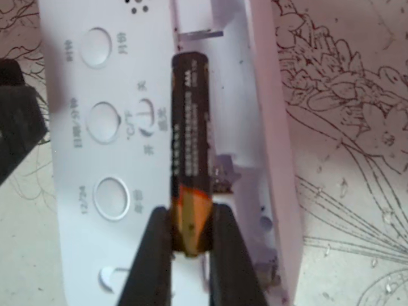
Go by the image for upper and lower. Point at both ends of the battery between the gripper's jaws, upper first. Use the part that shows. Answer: column 190, row 52 and column 190, row 256
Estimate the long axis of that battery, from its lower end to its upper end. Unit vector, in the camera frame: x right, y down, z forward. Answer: x=-0.01, y=-1.00, z=0.07
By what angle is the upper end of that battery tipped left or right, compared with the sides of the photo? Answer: 0°.
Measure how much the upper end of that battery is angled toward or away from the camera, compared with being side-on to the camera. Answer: 5° away from the camera.
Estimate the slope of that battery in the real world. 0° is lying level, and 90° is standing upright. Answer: 20°.
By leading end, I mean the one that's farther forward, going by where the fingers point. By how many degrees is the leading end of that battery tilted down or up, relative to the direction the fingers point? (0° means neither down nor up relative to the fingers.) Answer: 40° up.
